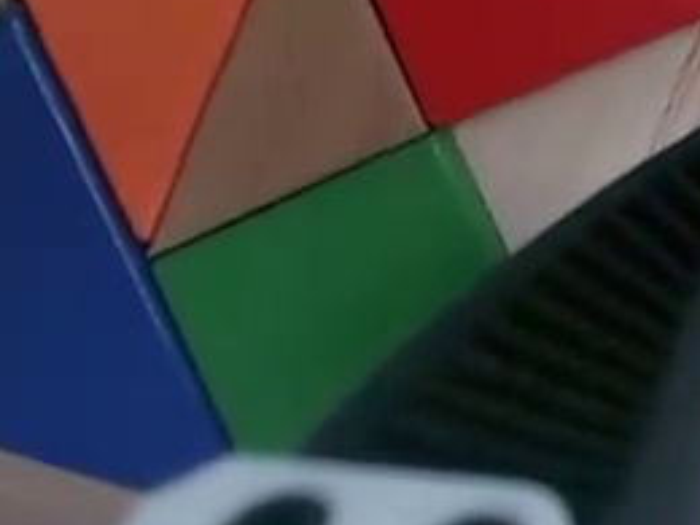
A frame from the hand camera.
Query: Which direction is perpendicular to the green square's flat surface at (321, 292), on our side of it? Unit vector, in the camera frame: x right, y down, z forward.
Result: [-0.26, 0.23, -0.94]
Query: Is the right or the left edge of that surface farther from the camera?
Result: Left
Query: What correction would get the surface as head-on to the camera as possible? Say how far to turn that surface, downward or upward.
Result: Turn it 15 degrees up
